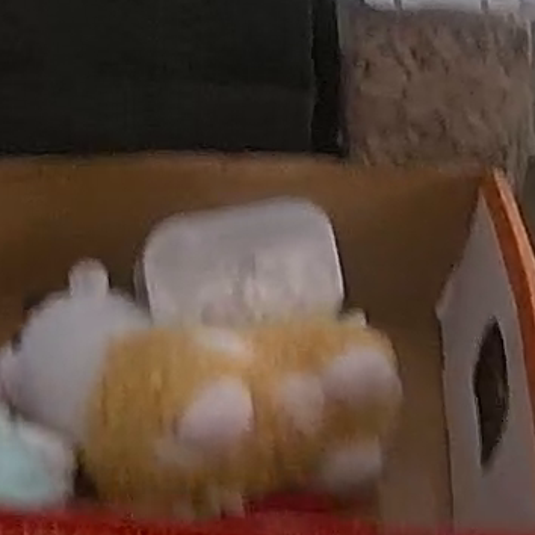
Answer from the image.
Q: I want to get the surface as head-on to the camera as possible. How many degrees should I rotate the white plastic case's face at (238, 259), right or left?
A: 0 deg
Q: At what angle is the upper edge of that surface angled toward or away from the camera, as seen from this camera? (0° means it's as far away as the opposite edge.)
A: away by 16 deg
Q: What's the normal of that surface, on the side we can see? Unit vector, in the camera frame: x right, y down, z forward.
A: [0.03, -0.27, -0.96]
